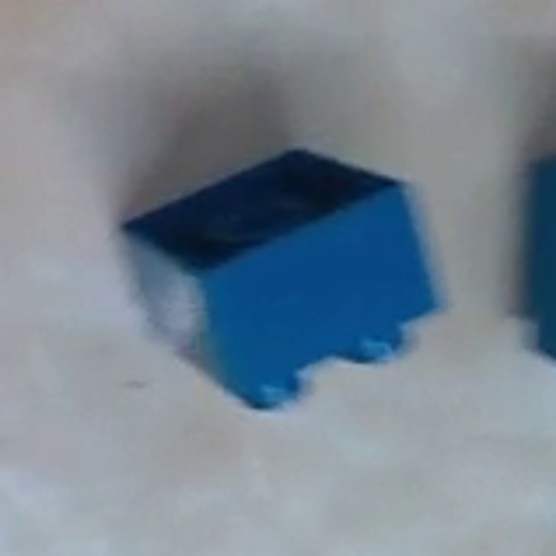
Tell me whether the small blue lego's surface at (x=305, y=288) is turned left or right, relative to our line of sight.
right
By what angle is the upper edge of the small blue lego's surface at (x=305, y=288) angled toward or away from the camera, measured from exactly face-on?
toward by 19°
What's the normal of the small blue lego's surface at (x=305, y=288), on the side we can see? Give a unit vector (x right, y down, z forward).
x=0.42, y=0.29, z=-0.86
